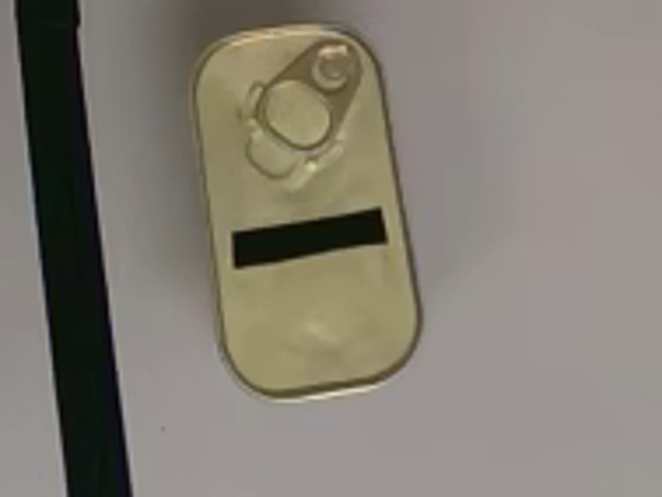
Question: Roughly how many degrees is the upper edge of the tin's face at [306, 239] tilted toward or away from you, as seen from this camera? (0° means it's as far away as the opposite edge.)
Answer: Away from me by 6°.

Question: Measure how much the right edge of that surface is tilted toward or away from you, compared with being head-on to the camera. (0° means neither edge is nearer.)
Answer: Away from me by 4°.

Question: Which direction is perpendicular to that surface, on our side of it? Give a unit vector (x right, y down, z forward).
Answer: x=0.08, y=-0.09, z=-0.99

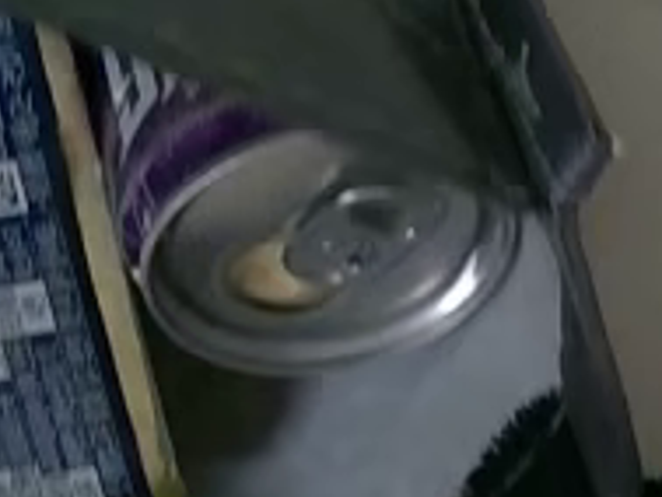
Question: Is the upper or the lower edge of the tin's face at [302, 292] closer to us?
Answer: The upper edge.

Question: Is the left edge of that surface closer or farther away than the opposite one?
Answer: Closer.

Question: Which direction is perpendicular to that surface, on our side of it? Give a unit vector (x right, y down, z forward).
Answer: x=0.16, y=0.70, z=-0.70

